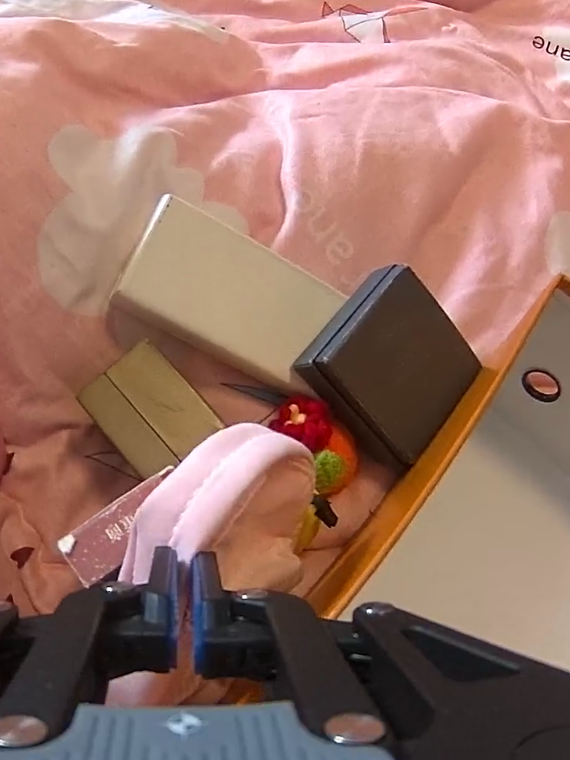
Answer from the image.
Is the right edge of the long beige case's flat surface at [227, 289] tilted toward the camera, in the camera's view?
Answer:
no
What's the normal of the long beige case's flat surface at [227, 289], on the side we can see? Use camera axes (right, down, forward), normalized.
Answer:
(0.40, -0.02, -0.91)
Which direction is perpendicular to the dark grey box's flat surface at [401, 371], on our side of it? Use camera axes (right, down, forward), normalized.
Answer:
(0.38, -0.05, -0.92)
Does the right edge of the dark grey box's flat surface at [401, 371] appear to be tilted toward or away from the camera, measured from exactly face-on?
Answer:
away
